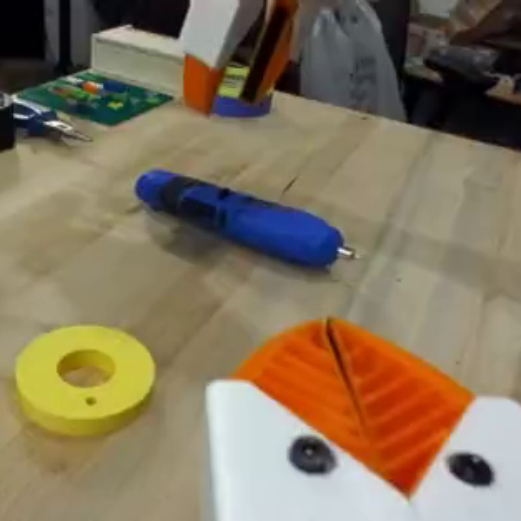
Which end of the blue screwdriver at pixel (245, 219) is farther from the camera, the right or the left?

left

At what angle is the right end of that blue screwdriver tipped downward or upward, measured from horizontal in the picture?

19 degrees down

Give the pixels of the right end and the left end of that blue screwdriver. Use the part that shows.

(355, 258) and (137, 182)

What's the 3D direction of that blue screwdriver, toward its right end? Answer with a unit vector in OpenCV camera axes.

(0.88, 0.34, -0.32)

